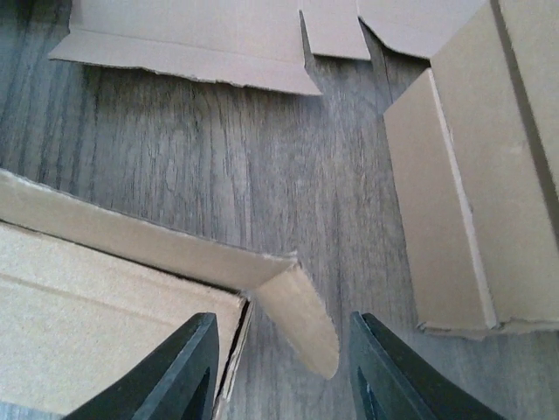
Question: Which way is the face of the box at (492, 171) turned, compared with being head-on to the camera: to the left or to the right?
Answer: Left.

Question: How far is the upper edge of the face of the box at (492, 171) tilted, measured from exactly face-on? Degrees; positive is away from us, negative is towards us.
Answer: 4

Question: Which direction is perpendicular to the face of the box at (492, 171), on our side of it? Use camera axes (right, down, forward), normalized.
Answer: x=-0.96, y=0.00, z=-0.27

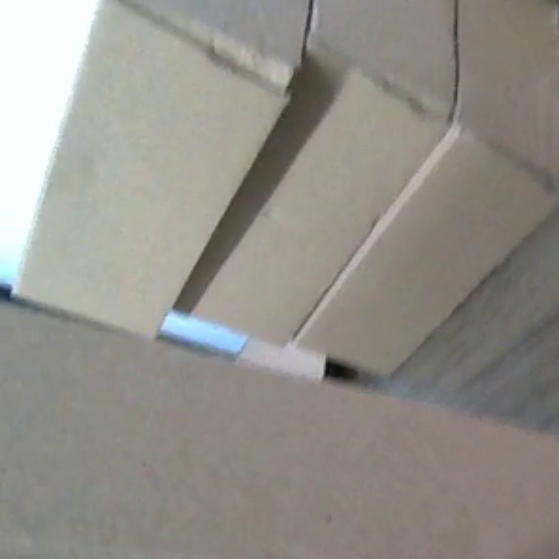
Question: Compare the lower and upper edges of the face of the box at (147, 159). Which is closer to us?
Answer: Upper.

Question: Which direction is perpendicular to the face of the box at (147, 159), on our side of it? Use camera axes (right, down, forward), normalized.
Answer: x=-0.09, y=0.78, z=-0.62

